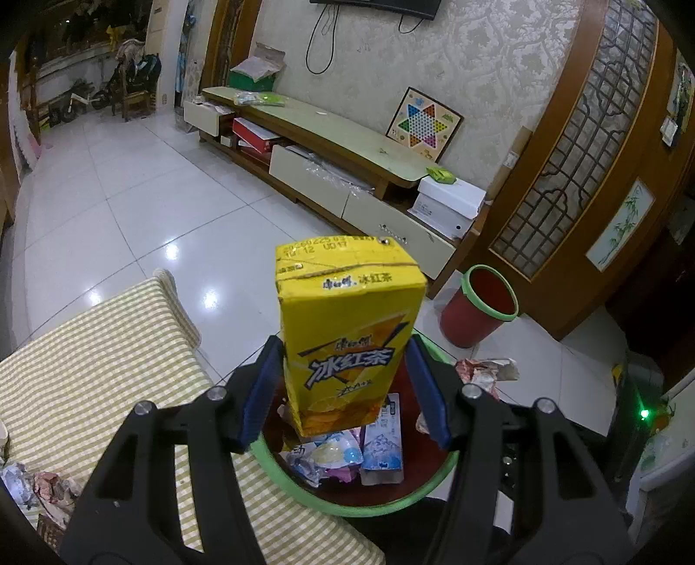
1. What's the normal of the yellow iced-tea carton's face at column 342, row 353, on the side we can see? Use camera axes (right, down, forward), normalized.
[0.23, 0.62, -0.75]
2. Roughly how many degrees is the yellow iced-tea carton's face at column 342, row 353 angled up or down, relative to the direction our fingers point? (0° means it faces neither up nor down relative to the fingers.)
22 deg down
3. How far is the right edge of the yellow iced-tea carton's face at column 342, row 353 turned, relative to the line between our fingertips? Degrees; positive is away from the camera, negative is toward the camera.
13
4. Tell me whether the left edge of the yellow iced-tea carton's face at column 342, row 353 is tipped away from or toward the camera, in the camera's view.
toward
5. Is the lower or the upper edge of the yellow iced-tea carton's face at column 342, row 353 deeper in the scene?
lower
